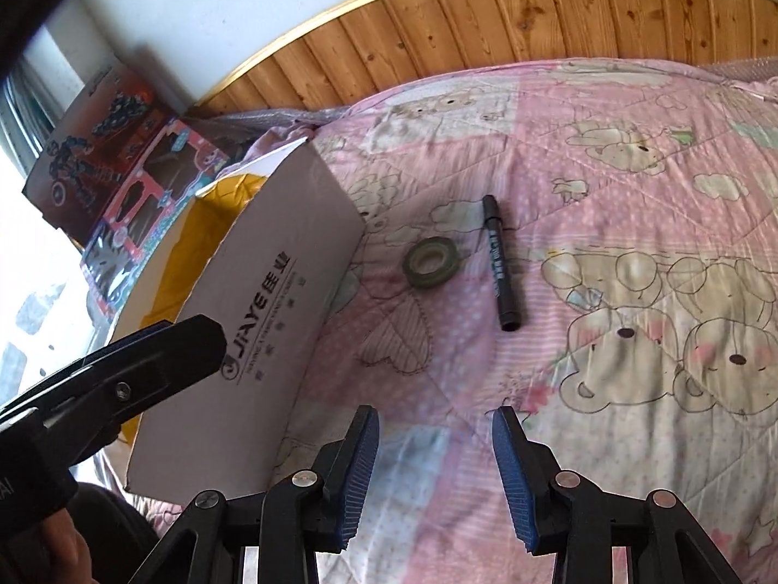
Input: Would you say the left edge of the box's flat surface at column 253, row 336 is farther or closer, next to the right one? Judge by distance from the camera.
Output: closer
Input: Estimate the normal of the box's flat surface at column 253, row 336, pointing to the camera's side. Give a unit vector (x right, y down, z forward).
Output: (0.85, 0.00, -0.52)
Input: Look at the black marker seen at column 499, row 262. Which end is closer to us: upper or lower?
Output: lower
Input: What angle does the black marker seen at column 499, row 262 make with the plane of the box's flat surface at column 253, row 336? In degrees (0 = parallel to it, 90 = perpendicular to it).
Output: 15 degrees
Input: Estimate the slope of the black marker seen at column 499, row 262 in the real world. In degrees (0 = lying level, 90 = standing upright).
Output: 2 degrees
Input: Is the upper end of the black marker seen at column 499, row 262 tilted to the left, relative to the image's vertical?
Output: yes
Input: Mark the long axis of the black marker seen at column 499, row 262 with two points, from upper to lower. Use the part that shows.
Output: column 486, row 195 and column 510, row 331
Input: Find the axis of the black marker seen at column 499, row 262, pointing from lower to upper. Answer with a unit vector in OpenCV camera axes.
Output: (0.05, -0.81, 0.58)
